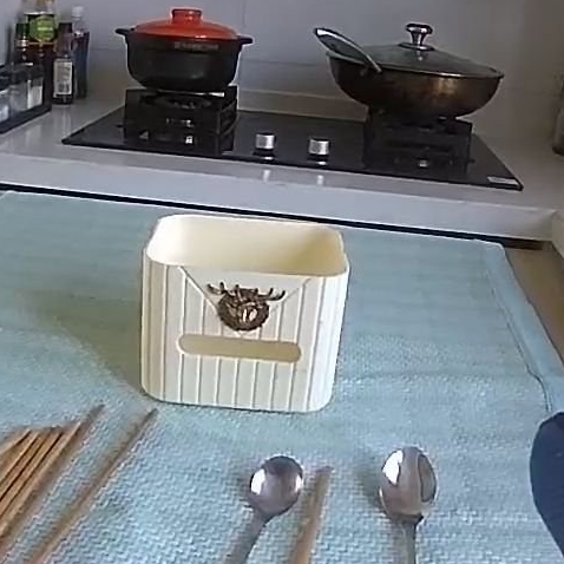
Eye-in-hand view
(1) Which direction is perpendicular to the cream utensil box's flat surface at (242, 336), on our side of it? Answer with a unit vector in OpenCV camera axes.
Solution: [0.02, 0.40, -0.91]
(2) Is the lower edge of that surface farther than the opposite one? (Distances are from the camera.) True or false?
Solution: True.
